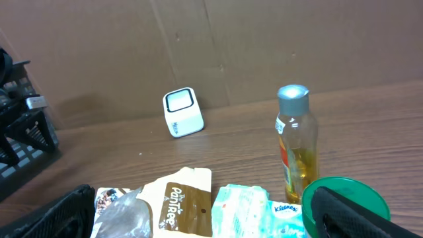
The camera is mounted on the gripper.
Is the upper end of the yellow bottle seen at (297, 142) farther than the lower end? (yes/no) No
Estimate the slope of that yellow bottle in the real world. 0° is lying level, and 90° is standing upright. 82 deg
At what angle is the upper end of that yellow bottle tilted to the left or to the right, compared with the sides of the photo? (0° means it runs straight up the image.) To the left by 4 deg
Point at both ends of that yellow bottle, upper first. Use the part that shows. (293, 84) and (301, 203)
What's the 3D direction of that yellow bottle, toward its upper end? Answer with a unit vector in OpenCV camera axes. [-0.18, -0.93, -0.31]
